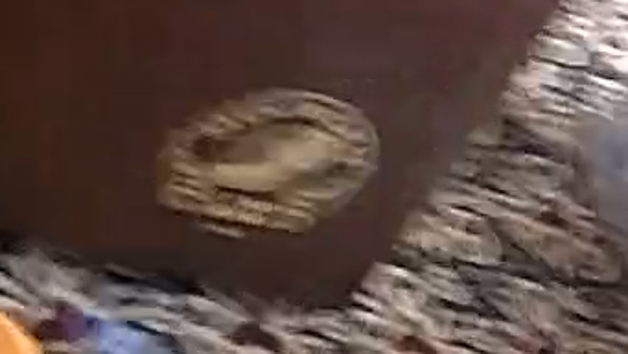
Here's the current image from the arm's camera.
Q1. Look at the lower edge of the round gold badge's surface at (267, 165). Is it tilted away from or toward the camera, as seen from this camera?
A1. away

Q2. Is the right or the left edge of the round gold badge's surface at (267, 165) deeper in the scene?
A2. right

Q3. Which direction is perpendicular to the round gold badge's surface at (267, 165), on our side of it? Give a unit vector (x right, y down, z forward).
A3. x=0.23, y=0.68, z=-0.69

